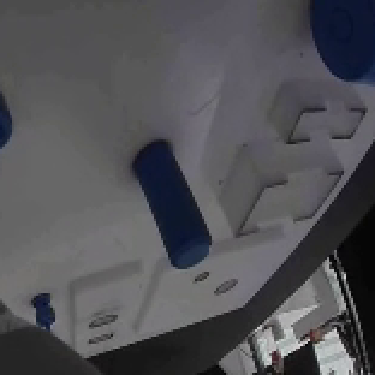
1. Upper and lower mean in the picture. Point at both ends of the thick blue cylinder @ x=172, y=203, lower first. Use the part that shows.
x=197, y=263 and x=145, y=146
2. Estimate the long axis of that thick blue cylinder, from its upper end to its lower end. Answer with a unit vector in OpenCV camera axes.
x=0.46, y=0.77, z=-0.44
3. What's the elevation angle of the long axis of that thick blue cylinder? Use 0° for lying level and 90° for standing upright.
87°
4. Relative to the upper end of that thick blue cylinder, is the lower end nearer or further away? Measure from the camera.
nearer
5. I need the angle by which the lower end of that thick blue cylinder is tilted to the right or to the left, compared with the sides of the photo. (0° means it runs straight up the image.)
right by 24°
